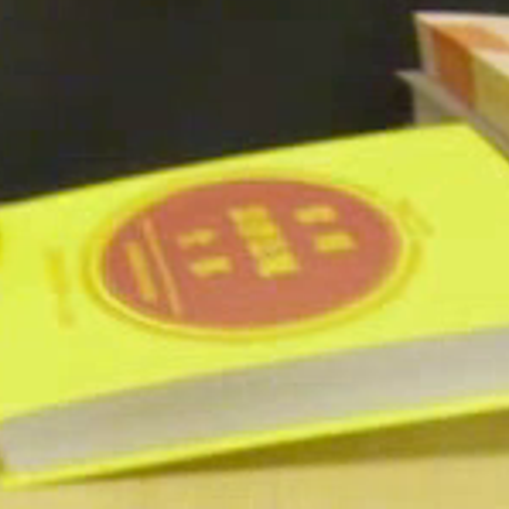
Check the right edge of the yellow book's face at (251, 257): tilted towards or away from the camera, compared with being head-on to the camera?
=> towards
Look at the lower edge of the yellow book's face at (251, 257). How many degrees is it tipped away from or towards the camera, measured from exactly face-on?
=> towards by 56°
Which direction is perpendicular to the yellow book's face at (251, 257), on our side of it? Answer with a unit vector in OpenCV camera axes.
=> [-0.15, -0.82, -0.55]
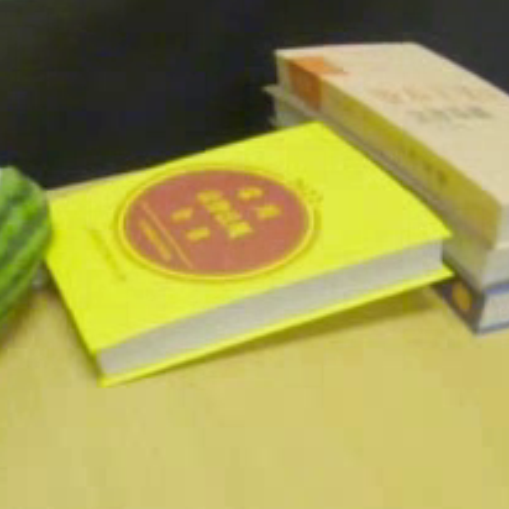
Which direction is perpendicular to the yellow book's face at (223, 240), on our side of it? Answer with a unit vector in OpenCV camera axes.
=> [-0.08, -0.74, -0.67]
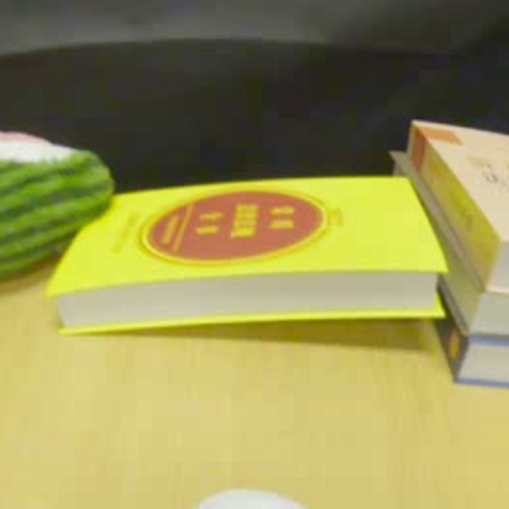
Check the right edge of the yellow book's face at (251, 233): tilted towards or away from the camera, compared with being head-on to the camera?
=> towards
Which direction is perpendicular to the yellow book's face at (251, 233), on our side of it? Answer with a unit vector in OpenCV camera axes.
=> [-0.12, -0.86, -0.50]
